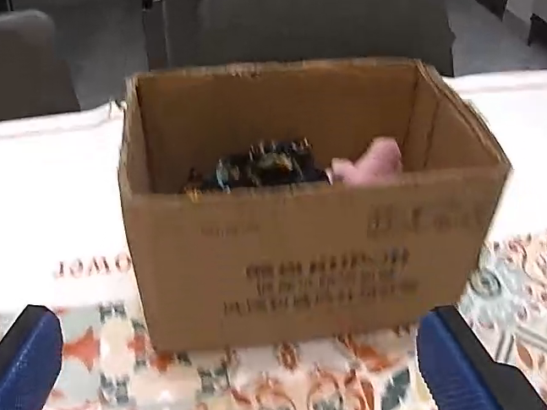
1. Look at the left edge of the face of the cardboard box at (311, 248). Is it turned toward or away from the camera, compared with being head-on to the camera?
toward the camera
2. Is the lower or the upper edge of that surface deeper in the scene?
the lower edge
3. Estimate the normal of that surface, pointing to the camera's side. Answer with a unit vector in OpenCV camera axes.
x=0.15, y=0.67, z=-0.73
